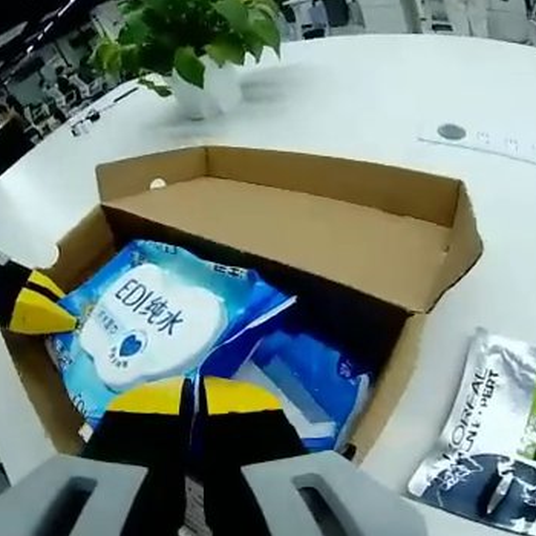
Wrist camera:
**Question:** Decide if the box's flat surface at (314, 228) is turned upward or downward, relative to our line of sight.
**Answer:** up

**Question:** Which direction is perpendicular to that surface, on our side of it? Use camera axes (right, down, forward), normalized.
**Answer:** x=0.04, y=-0.89, z=-0.45

